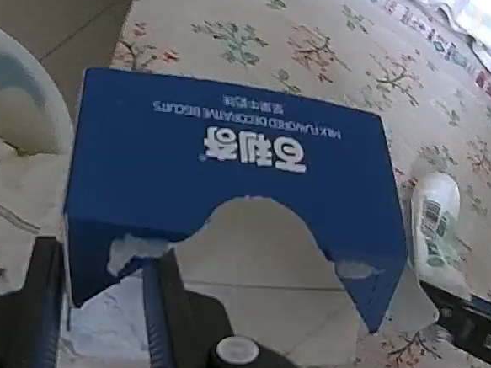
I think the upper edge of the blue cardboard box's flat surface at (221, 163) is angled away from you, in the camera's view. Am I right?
yes

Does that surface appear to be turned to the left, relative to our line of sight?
no

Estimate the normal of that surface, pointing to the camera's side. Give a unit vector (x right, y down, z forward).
x=0.31, y=-0.49, z=-0.81

